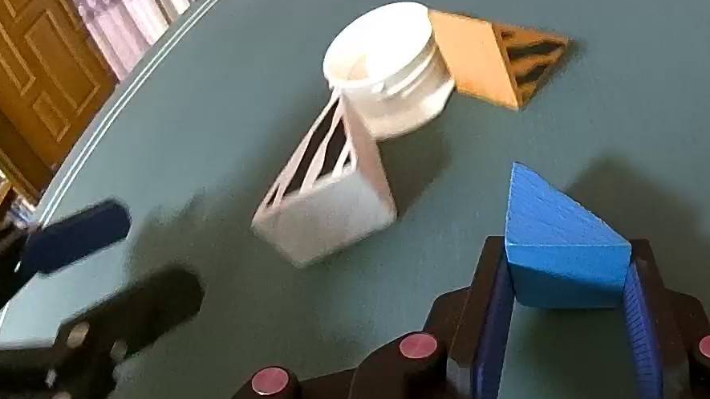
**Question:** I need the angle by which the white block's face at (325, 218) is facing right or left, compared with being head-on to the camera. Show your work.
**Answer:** Normal (right, down, forward): (0.17, 0.71, -0.68)
Result: 11 degrees right.

